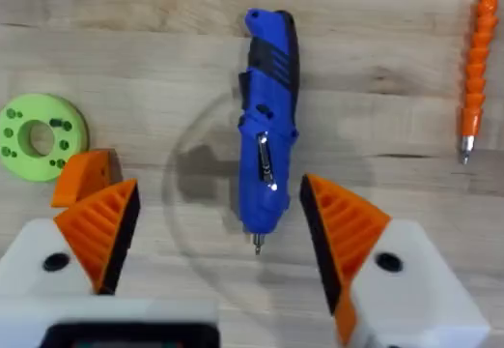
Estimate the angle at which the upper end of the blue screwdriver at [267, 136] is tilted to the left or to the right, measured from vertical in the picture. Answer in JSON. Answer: {"direction": "right", "degrees": 4}
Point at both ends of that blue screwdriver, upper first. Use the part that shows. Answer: [275, 8] and [259, 254]
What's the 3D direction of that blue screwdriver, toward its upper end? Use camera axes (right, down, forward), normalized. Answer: [0.06, -0.99, -0.08]
